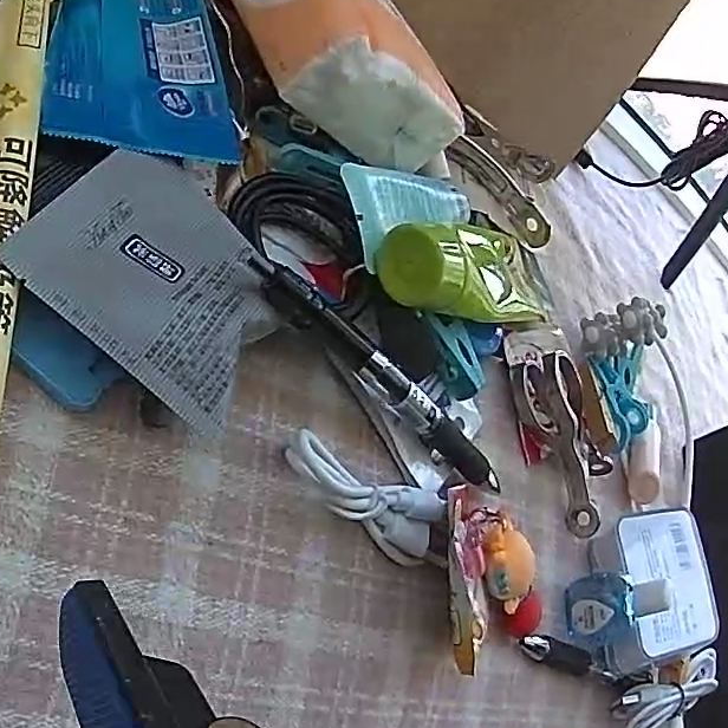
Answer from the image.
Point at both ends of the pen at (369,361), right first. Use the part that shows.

(497,493) and (230,239)

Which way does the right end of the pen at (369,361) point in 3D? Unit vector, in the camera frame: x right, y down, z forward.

(0.62, 0.53, 0.57)

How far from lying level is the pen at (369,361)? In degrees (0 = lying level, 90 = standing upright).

9 degrees

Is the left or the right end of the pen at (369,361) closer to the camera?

The left end

